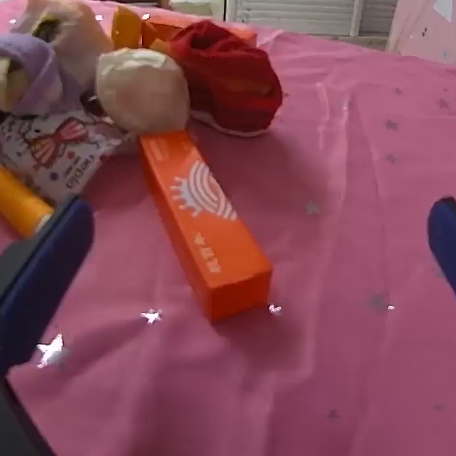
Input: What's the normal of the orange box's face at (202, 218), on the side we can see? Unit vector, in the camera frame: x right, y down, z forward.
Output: [0.03, -0.66, -0.75]
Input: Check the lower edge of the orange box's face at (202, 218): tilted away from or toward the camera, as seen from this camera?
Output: toward the camera
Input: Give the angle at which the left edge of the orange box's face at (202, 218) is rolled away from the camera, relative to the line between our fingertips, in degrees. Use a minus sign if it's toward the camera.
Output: -4
